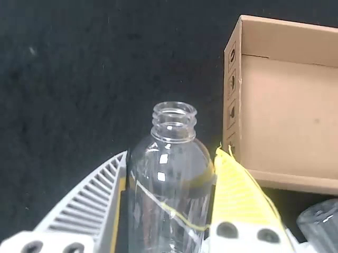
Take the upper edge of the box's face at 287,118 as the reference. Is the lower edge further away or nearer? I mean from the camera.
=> nearer
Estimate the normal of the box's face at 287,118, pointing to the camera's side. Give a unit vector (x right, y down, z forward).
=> [0.05, -0.34, -0.94]
